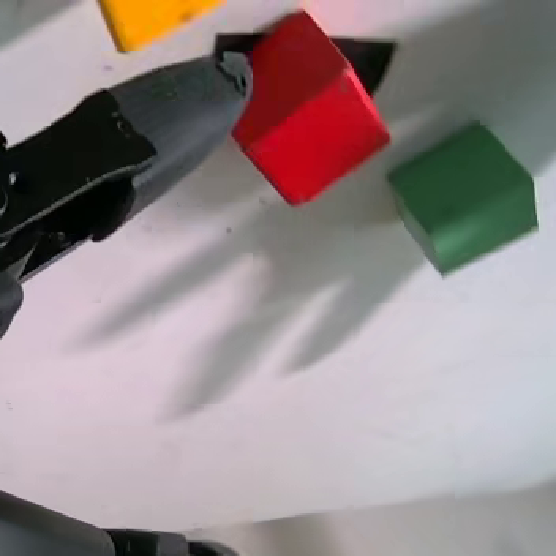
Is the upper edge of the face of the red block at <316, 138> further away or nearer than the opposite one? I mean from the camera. Nearer.
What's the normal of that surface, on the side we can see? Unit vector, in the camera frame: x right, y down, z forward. (0.35, 0.71, -0.61)
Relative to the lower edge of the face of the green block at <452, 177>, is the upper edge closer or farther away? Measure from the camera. Farther away.
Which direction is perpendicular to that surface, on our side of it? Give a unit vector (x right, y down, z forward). (-0.38, -0.46, -0.80)
